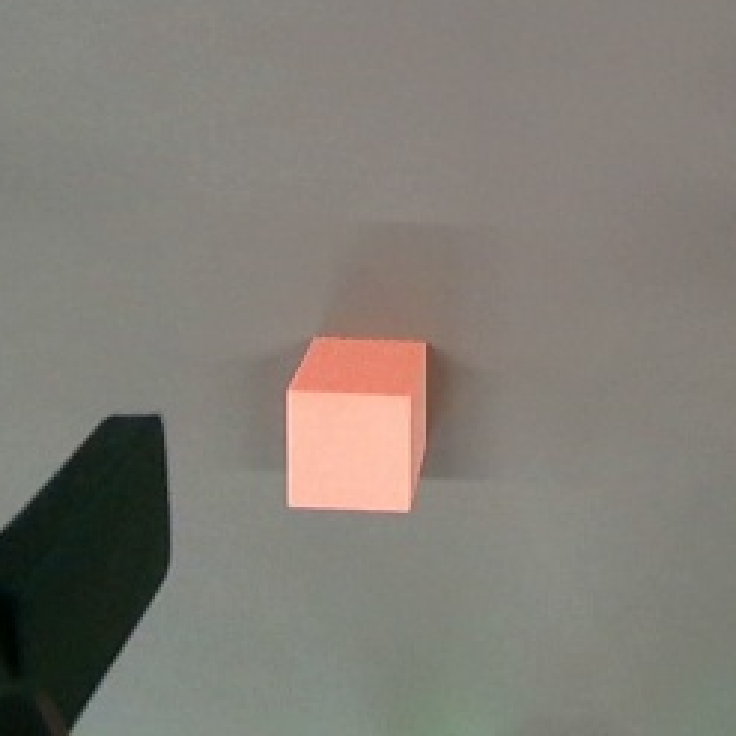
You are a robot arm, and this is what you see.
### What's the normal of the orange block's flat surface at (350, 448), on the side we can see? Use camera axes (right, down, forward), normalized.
x=-0.16, y=0.46, z=-0.87

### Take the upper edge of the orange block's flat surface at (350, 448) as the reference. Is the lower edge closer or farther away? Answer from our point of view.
Farther away

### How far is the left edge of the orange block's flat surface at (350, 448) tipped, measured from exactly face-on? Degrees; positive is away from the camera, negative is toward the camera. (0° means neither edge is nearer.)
11

